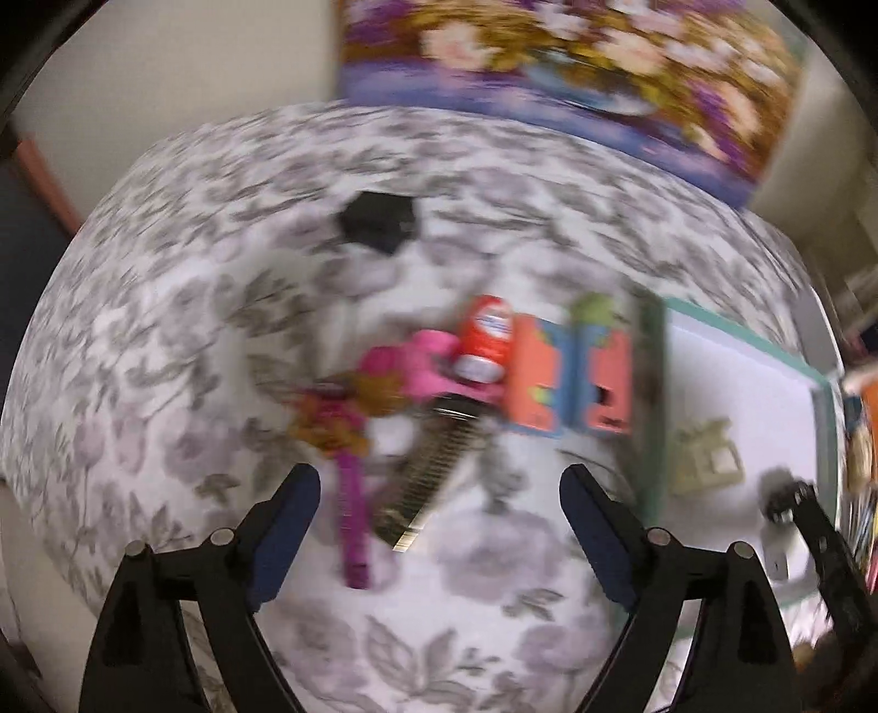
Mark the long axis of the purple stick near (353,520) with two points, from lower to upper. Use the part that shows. (358,589) and (350,450)
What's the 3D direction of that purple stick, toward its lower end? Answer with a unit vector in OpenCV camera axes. [0.06, 0.94, -0.34]
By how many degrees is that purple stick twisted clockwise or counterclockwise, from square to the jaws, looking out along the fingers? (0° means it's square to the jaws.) Counterclockwise by 4 degrees.
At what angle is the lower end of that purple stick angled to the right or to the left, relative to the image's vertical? To the right by 4 degrees.
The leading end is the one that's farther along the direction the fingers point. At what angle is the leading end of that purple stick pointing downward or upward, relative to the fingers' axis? Upward by 58 degrees.
